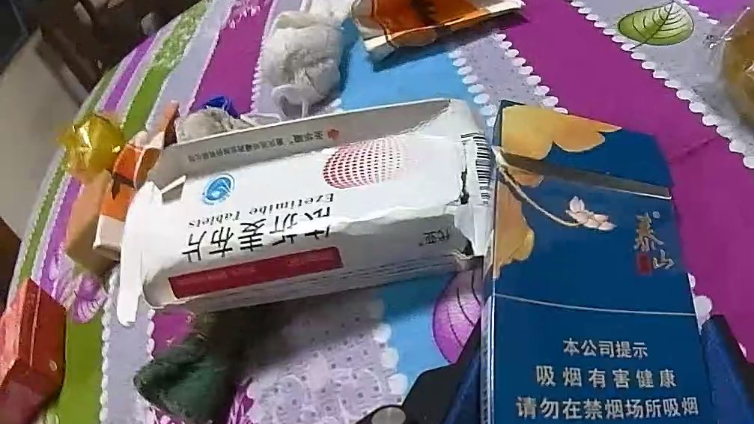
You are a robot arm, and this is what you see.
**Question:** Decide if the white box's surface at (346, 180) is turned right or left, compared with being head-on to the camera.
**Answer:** left

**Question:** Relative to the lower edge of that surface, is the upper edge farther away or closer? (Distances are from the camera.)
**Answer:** farther away

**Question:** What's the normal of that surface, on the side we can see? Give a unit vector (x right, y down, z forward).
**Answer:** x=-0.21, y=-0.63, z=-0.75

